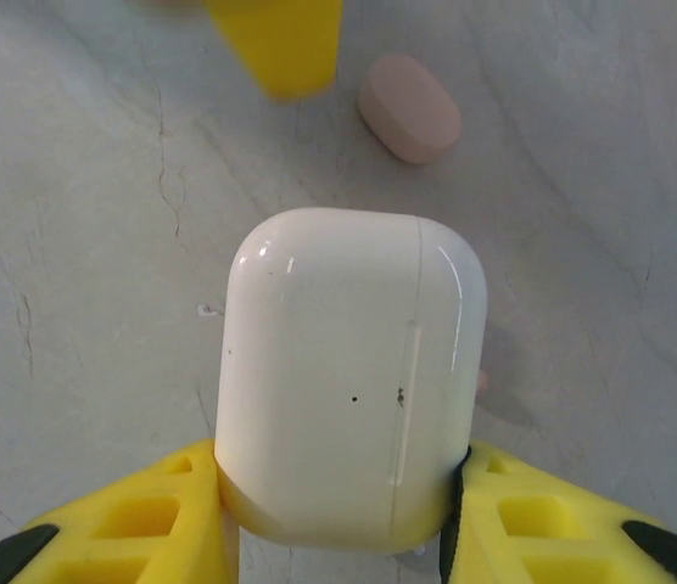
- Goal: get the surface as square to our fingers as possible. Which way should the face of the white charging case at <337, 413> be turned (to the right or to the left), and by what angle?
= turn it to the left by 2°
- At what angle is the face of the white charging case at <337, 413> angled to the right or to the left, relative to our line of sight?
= to the right by 2°
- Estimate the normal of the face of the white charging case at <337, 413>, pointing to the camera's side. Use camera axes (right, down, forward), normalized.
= [0.04, 0.04, -1.00]
